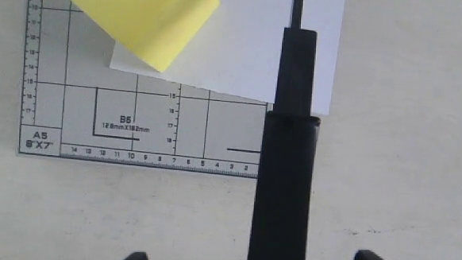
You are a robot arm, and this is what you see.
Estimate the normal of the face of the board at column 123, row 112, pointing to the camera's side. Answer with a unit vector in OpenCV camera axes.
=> [-0.13, -0.04, -0.99]
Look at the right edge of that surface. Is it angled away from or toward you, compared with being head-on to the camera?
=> toward me
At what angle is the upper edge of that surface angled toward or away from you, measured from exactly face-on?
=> away from me by 4 deg
